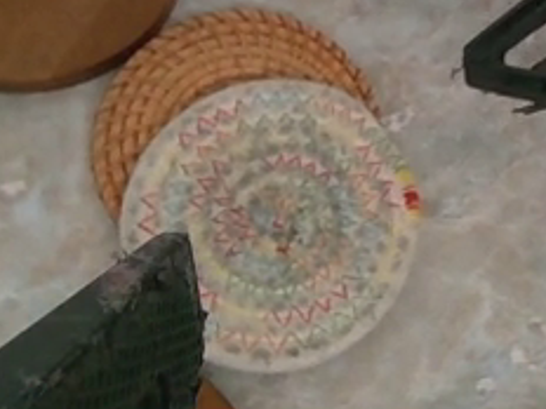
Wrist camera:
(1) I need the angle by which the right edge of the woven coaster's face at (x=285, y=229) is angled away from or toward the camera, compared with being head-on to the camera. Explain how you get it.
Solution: Normal (right, down, forward): [-0.02, -0.34, -0.94]
Result: 0 degrees
